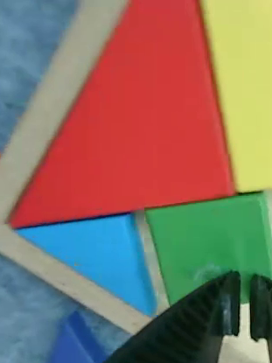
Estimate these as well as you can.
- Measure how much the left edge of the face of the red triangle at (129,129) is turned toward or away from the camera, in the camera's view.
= 20 deg away from the camera.
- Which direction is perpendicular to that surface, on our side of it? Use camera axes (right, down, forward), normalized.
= x=-0.32, y=0.22, z=-0.92
